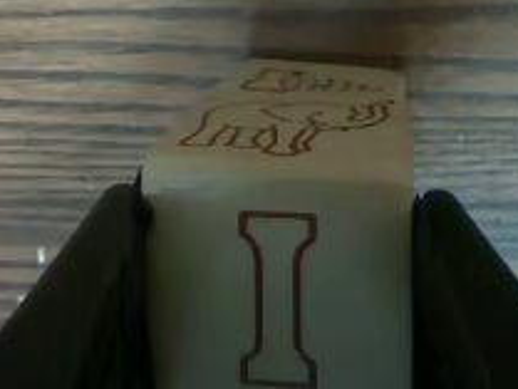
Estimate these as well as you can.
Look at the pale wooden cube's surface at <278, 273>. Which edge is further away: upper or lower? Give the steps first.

Normal (right, down, forward): [-0.14, 0.27, -0.95]
Result: lower

